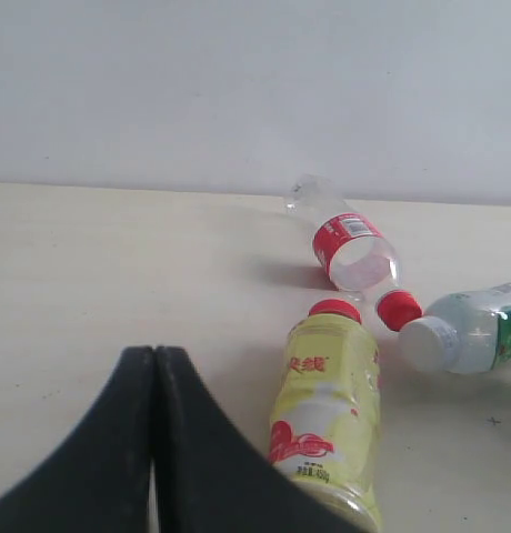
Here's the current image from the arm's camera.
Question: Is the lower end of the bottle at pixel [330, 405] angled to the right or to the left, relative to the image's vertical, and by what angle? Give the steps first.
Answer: Ends: lower [324, 523]; upper [336, 300]
Result: Left by 3°.

